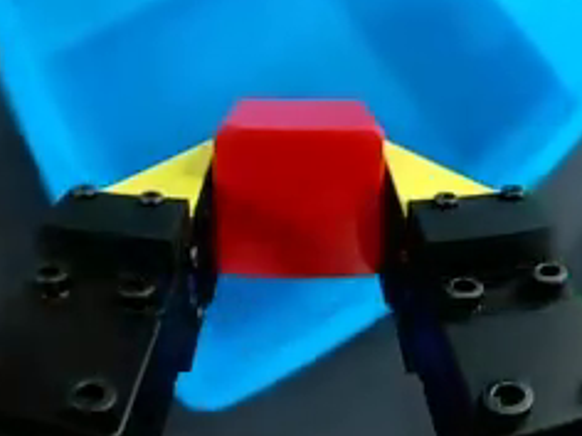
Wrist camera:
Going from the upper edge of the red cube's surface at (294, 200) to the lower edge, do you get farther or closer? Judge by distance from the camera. Farther
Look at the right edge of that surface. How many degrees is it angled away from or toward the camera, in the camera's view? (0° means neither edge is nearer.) 0°
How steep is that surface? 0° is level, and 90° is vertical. 28°
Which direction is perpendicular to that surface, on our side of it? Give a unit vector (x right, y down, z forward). x=-0.01, y=0.38, z=-0.92
